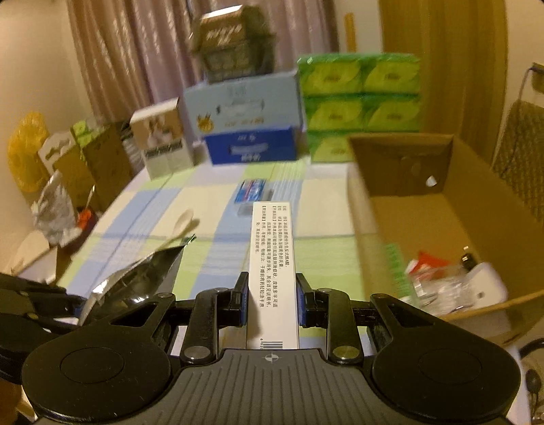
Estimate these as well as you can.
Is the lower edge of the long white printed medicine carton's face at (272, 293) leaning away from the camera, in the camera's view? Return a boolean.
false

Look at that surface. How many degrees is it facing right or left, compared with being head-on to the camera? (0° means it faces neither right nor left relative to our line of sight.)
1 deg left

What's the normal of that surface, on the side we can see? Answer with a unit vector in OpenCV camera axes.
(-0.02, -0.64, -0.77)

